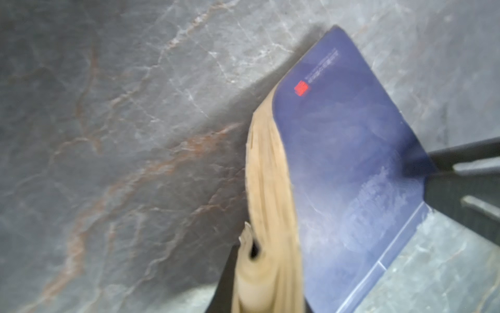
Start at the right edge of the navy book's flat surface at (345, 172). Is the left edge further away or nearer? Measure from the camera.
Nearer.
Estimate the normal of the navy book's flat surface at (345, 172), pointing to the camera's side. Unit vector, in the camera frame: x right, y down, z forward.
(0.16, 0.04, -0.99)
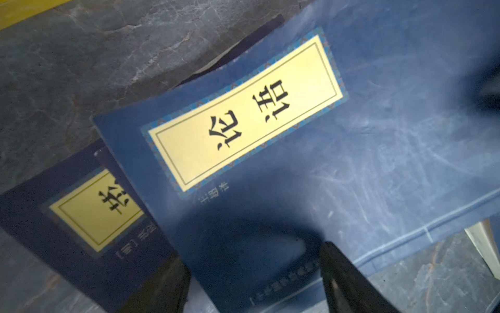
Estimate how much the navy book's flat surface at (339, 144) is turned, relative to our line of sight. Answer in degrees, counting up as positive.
-3
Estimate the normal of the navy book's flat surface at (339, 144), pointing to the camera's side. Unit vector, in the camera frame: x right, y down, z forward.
(0.00, 0.10, -0.99)
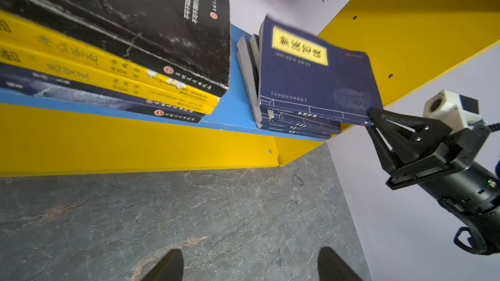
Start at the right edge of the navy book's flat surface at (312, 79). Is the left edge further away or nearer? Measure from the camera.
Nearer.
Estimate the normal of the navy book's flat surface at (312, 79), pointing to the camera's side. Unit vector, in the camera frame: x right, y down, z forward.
(0.35, -0.33, -0.88)
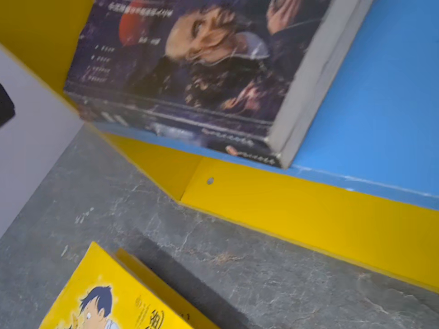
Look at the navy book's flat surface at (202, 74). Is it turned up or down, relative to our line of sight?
Up.
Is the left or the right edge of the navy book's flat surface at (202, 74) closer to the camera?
Right.
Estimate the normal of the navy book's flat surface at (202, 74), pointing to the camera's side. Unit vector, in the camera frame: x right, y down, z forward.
(-0.52, -0.50, -0.69)
